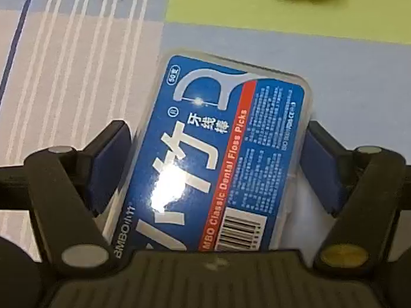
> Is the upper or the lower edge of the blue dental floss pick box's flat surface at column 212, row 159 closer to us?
The lower edge.
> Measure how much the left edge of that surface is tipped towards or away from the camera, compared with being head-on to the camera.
Away from the camera by 2 degrees.
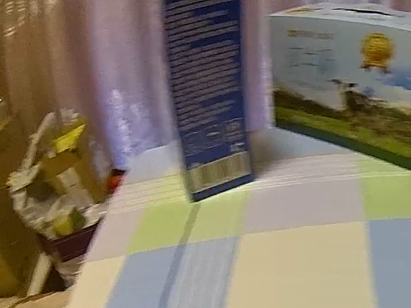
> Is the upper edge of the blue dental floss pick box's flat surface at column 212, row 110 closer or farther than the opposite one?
Closer.
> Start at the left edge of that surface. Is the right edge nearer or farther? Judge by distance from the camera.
Farther.
